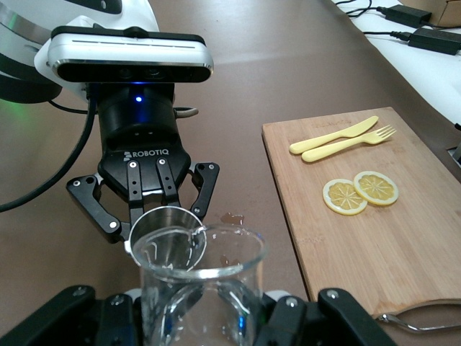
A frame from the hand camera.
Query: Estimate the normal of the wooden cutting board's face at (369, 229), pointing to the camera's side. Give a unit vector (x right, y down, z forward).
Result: x=-0.09, y=-0.67, z=-0.73
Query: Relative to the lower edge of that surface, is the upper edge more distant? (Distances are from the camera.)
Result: Yes.
